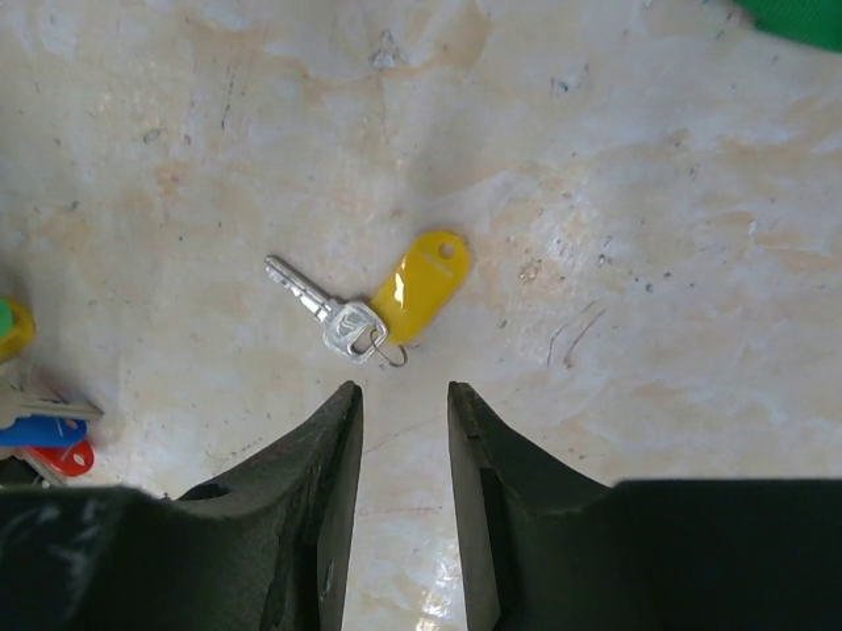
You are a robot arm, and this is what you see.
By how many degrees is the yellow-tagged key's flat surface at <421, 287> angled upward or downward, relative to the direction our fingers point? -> Up by 30 degrees.
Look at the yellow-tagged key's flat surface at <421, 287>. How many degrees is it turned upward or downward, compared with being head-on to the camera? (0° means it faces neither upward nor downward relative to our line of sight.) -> Down by 16 degrees.
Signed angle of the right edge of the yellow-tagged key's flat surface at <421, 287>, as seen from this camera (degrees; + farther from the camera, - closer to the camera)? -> -5
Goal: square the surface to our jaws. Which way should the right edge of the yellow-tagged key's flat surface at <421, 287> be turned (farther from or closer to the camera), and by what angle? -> Turn it farther from the camera by 5 degrees.
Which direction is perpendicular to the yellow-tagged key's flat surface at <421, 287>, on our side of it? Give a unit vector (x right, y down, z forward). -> [-0.08, 0.32, -0.94]
